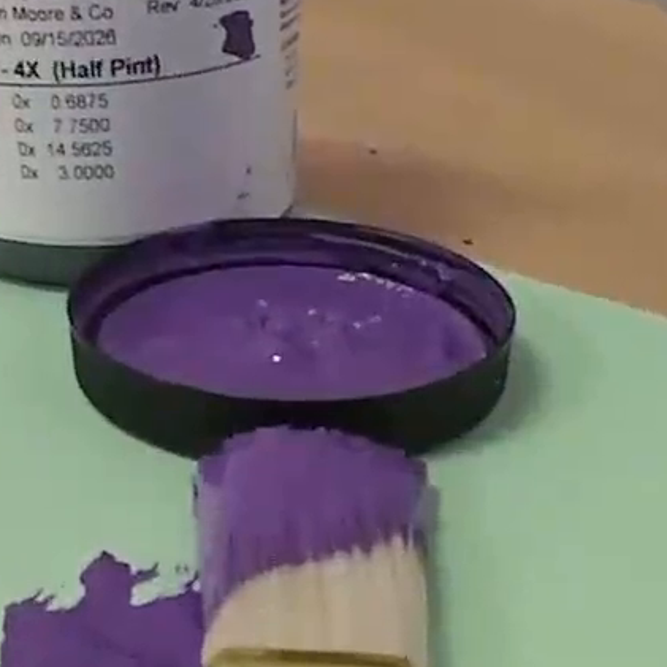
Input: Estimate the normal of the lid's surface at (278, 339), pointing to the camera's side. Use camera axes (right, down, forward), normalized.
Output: (0.02, -0.90, -0.44)
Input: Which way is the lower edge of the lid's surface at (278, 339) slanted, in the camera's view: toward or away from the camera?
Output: toward
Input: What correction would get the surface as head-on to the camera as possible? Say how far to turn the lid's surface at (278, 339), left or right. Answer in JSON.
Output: {"turn": "none", "degrees": 0}
